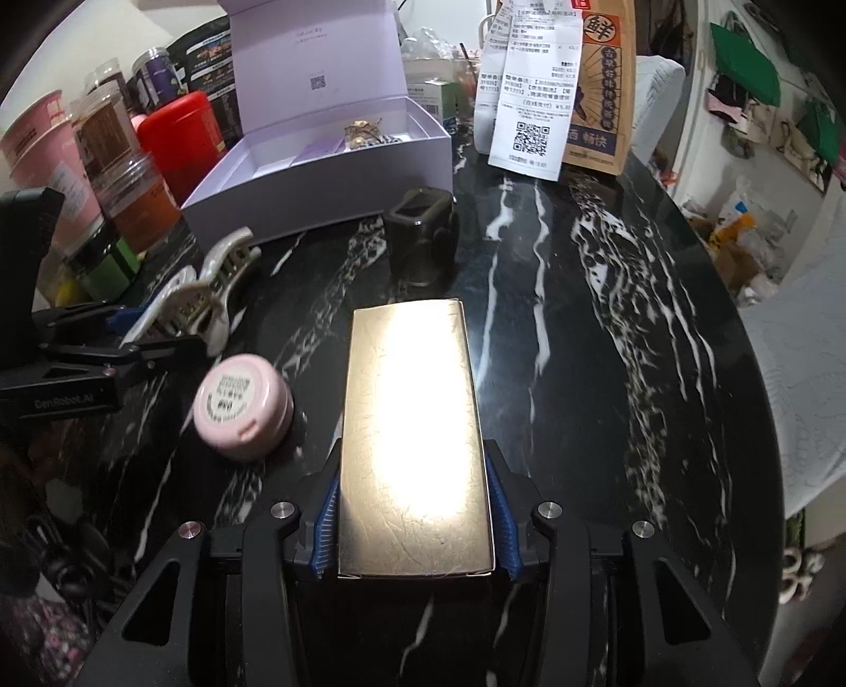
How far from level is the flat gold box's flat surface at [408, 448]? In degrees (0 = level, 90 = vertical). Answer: 2°
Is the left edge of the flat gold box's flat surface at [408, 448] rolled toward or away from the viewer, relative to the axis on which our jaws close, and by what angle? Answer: 7° away from the viewer
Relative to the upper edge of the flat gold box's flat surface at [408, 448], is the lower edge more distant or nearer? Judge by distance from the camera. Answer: nearer
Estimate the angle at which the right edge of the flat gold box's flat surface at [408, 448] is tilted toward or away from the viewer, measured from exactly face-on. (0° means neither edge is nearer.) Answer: 8° toward the viewer
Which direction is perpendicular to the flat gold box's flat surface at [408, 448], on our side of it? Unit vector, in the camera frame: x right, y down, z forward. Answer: x=-0.09, y=-0.58, z=-0.81
